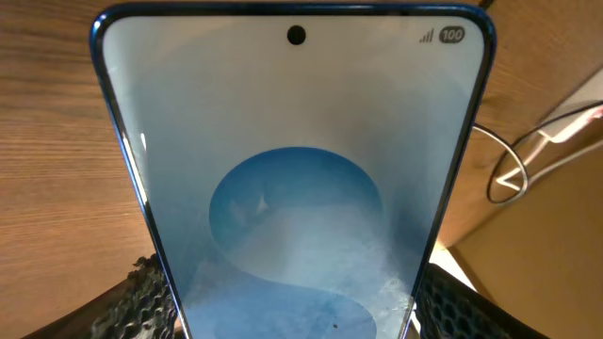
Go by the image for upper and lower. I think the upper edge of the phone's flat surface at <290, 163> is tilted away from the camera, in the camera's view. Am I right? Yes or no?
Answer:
no
